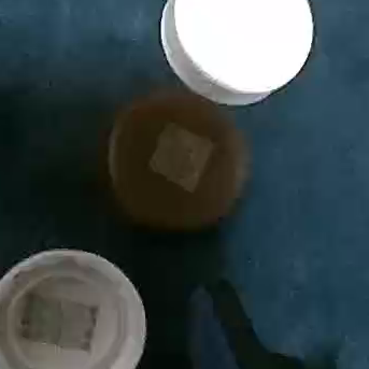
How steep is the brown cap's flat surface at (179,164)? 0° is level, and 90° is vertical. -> 3°.
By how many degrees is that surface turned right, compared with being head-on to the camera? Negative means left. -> 15
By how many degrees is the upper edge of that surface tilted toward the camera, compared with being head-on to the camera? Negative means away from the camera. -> -5
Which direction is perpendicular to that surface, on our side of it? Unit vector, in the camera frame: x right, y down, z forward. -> [0.27, -0.05, -0.96]
